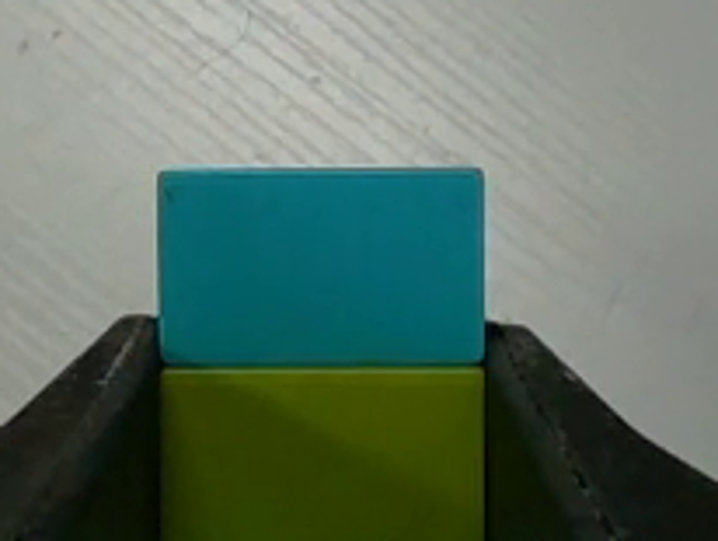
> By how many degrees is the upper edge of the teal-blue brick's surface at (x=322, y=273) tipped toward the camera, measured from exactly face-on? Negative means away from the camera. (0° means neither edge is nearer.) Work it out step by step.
Normal (right, down, forward): (0.02, -0.01, -1.00)
Result: 0
